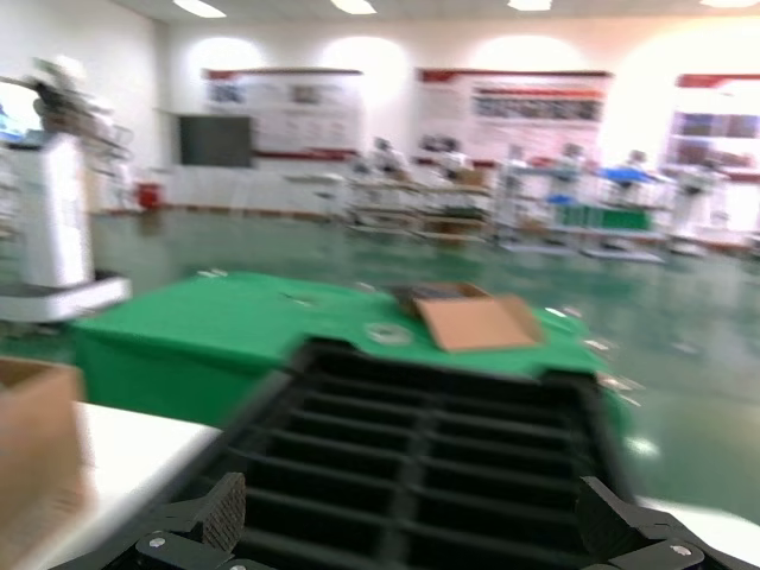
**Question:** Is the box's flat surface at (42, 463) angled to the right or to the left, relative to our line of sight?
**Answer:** Right.

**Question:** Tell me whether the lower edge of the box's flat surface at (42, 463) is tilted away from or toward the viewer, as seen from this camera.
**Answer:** Away.

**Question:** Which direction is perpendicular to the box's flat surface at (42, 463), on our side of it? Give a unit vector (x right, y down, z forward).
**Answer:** x=0.98, y=0.09, z=-0.18

